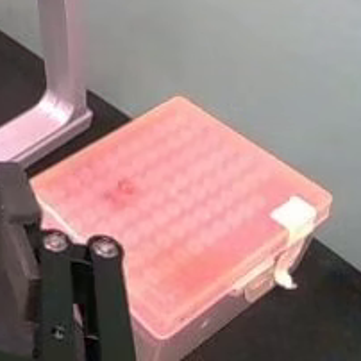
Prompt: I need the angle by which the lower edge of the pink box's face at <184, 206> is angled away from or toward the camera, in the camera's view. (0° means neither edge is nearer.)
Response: 41° toward

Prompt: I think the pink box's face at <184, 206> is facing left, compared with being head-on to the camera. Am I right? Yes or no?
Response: no

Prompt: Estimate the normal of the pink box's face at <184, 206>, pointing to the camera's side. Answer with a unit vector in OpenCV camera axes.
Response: [0.22, -0.67, -0.71]

